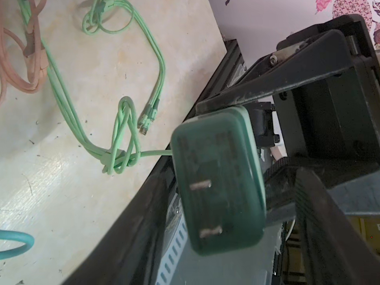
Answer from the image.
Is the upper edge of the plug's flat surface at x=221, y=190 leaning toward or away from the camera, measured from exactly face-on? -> toward
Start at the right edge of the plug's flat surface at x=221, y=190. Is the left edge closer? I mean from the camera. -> no
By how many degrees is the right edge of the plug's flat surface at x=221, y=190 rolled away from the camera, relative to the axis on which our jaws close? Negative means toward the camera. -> -8
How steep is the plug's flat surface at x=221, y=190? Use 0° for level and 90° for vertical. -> 73 deg
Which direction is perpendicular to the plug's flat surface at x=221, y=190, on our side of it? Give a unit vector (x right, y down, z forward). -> x=-0.27, y=0.21, z=-0.94
